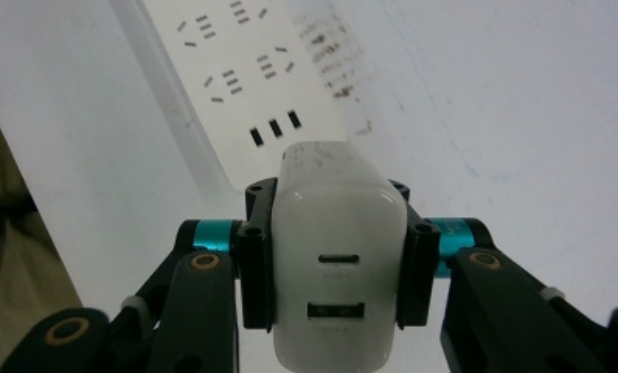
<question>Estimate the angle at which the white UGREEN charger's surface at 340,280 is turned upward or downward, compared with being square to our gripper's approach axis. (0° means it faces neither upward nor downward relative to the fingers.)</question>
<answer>1 degree upward</answer>
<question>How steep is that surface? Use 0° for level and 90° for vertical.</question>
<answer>21 degrees</answer>
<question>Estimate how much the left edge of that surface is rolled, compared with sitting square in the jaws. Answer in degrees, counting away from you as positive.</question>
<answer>1</answer>
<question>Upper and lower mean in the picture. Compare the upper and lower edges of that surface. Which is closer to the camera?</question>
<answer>the upper edge</answer>
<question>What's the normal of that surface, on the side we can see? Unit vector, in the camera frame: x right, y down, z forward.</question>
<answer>(0.04, 0.29, -0.96)</answer>
